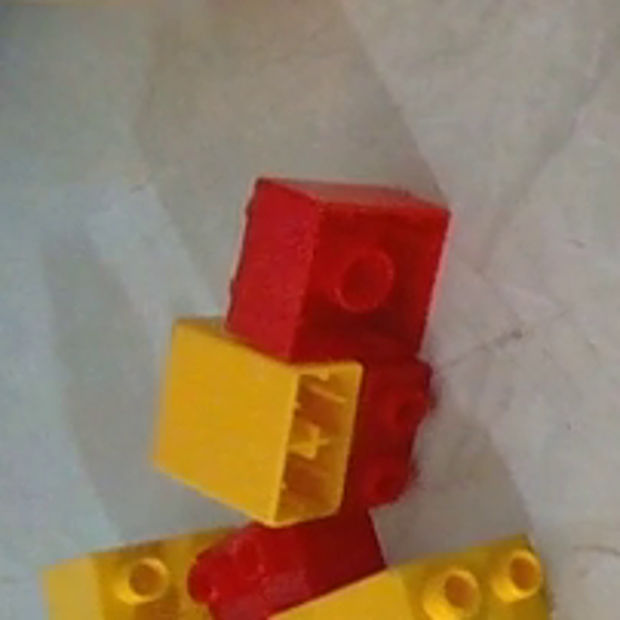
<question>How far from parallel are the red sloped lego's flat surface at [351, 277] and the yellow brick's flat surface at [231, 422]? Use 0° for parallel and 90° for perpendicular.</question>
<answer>89°</answer>
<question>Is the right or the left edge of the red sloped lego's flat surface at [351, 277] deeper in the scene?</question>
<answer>Right</answer>
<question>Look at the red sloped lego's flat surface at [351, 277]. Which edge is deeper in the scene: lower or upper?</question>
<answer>Lower</answer>
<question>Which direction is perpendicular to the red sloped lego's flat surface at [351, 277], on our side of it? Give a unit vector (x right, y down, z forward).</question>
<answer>(0.57, 0.32, -0.76)</answer>
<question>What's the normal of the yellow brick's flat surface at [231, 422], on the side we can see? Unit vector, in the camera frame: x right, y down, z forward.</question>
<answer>(-0.79, 0.03, -0.61)</answer>
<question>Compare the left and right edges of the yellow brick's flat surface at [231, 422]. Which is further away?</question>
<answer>Left</answer>
